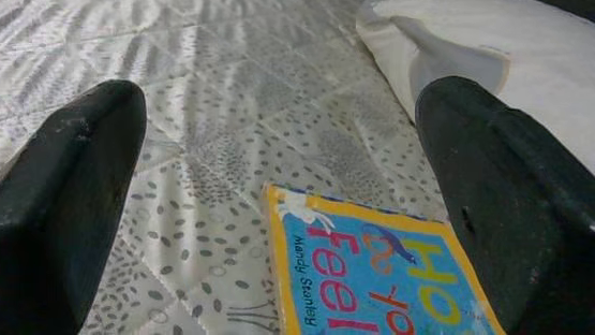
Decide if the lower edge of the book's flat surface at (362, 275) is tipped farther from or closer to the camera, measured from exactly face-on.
closer to the camera

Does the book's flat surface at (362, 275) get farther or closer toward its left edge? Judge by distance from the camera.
closer

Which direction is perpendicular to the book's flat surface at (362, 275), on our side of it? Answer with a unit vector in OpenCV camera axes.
[0.37, -0.73, -0.57]

